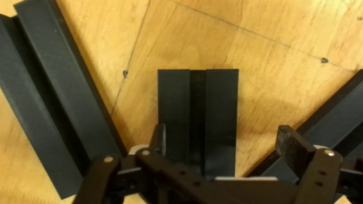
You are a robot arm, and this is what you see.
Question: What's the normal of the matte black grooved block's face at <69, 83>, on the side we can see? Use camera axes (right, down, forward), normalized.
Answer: x=0.01, y=0.13, z=-0.99

